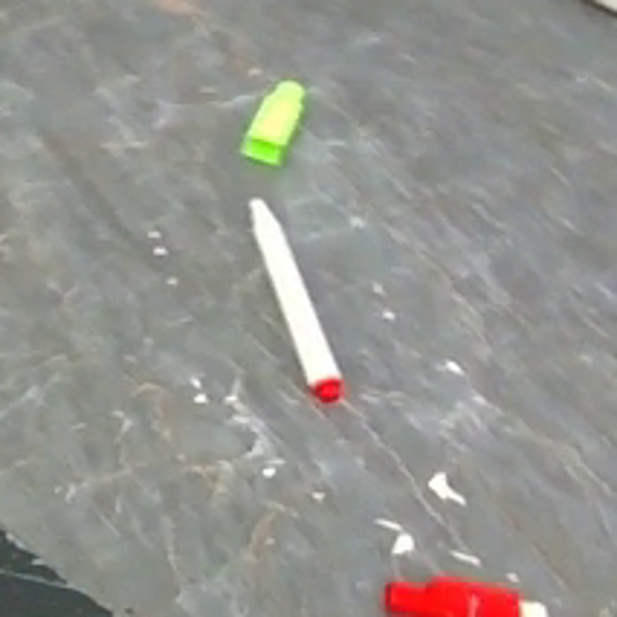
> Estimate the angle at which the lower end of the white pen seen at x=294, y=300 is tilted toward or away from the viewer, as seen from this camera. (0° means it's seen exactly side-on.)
toward by 36 degrees
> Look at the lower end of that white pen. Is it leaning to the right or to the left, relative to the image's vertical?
right
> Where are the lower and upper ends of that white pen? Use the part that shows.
x=333, y=402 and x=256, y=200
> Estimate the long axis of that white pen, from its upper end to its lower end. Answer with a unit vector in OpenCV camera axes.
[0.28, 0.77, -0.58]
